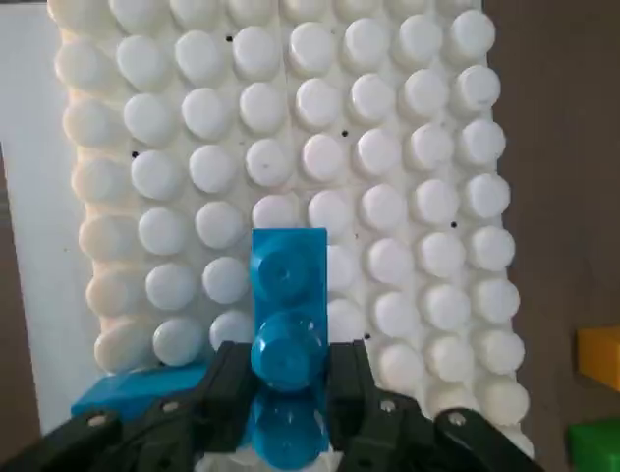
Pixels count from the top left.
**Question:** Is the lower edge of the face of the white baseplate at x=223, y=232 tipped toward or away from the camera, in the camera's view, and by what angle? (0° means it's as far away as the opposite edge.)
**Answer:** 0 degrees

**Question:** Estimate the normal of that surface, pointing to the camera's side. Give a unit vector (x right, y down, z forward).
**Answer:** [0.06, 0.02, -1.00]

